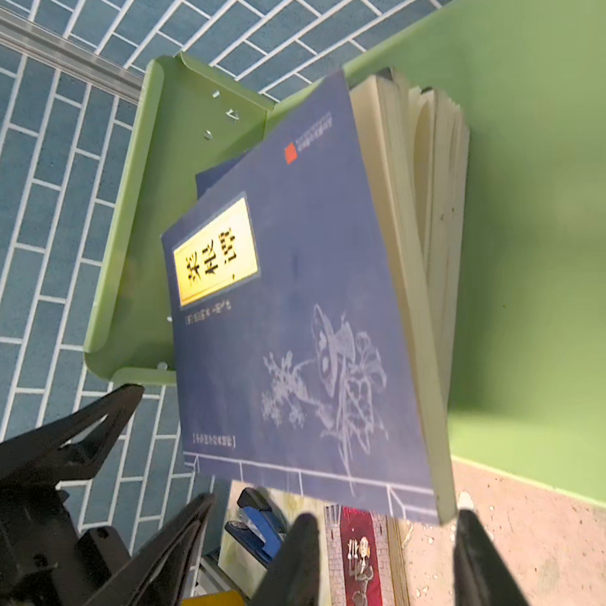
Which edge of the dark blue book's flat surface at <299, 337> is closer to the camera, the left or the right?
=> the right edge
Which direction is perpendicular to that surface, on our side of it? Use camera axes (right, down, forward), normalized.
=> [-0.80, 0.07, -0.59]
